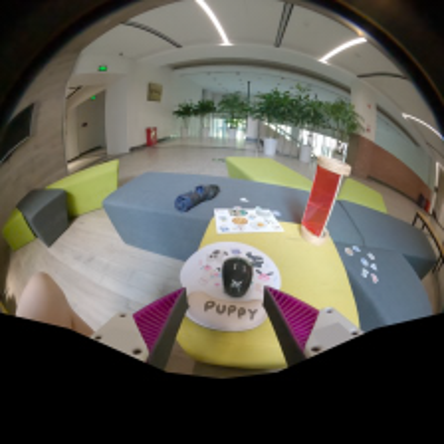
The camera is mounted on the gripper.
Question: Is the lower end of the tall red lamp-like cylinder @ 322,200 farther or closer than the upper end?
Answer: farther

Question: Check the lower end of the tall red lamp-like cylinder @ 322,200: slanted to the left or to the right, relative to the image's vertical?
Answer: left

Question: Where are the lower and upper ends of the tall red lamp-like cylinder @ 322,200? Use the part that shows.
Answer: 308,241 and 332,158

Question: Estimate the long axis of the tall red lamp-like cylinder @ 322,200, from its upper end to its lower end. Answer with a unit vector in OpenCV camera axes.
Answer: [0.01, 0.81, 0.59]

